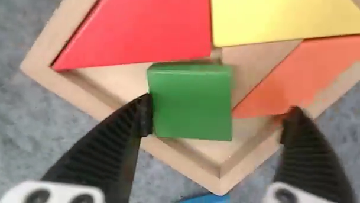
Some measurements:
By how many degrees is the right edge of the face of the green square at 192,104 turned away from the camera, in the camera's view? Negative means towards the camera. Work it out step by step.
Normal (right, down, forward): x=-0.13, y=0.52, z=-0.84
Result: -6
